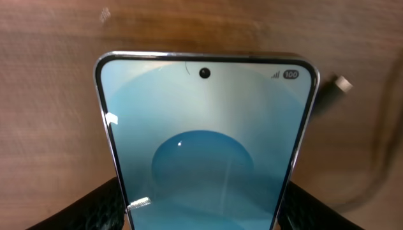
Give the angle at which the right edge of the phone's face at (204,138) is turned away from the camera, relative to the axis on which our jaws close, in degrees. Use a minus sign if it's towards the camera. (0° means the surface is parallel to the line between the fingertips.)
-1

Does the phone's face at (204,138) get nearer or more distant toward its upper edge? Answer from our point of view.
Nearer

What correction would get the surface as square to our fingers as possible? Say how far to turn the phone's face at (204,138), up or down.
Turn it 1° up

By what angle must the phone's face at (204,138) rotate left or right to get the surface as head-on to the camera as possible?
Turn it 1° right

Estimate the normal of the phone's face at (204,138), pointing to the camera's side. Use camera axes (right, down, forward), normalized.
[-0.03, 0.45, -0.89]

